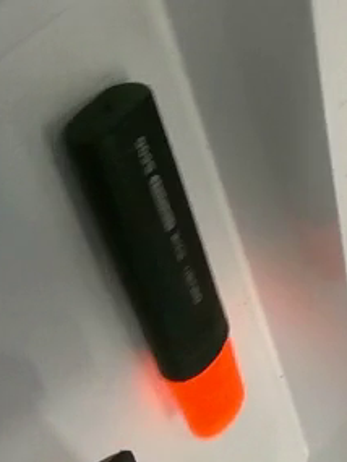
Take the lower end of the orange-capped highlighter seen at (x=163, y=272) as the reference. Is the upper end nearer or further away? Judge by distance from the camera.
nearer

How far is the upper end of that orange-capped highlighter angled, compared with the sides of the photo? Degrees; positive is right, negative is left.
-21

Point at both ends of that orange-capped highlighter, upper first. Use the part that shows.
(x=93, y=91) and (x=225, y=432)

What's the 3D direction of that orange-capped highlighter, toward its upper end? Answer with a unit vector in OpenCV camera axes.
x=-0.26, y=-0.78, z=-0.57

